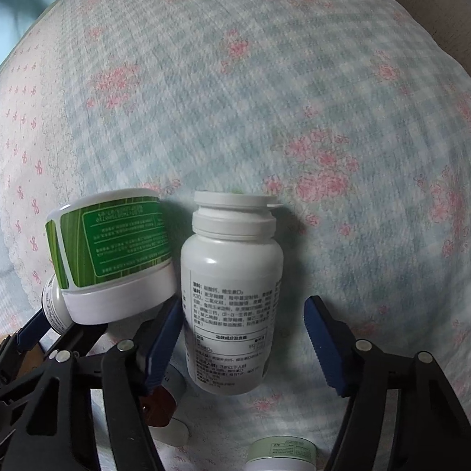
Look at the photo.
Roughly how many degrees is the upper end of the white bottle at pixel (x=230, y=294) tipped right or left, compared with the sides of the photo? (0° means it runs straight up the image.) 2° right
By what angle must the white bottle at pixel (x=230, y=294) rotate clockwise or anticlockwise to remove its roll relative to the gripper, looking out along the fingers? Turn it 2° anticlockwise
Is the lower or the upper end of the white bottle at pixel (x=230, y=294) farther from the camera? Lower
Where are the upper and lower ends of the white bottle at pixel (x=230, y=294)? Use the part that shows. (x=234, y=192) and (x=227, y=395)
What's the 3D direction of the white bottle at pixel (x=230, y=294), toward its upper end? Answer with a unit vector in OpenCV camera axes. x=0.04, y=-0.99, z=-0.11
